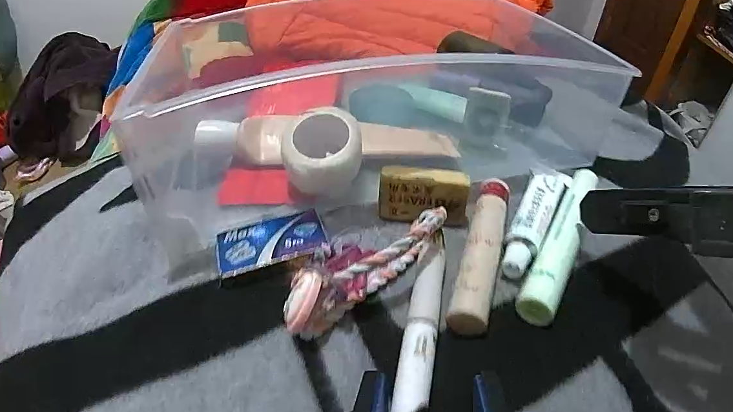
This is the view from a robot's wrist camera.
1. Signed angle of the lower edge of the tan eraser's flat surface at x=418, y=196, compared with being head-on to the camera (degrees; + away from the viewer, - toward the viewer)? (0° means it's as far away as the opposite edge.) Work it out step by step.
Normal (right, down, forward): [-0.18, 0.51, -0.84]
Result: 30
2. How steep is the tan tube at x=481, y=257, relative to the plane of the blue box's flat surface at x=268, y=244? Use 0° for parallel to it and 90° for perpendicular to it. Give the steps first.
Ends: upper x=496, y=179; lower x=464, y=335
Axis, lower to upper (right, down, forward): [0.34, -0.60, 0.72]
Other normal: [0.00, -0.76, -0.64]
Result: 0°
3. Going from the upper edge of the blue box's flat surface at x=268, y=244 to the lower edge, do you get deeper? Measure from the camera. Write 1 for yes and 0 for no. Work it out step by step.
Normal (right, down, forward): [0.00, -0.76, -0.64]
Result: 0
